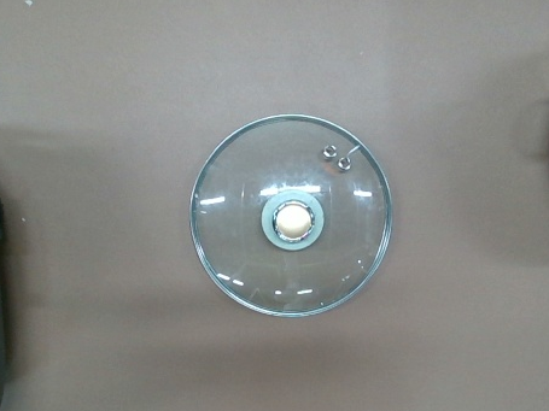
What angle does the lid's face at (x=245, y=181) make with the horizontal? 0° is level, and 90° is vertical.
0°

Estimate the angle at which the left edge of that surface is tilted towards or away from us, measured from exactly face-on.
away by 3°

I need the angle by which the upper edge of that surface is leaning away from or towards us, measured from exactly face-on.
0°

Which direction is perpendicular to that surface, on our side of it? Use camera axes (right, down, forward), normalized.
(0.01, 0.05, -1.00)

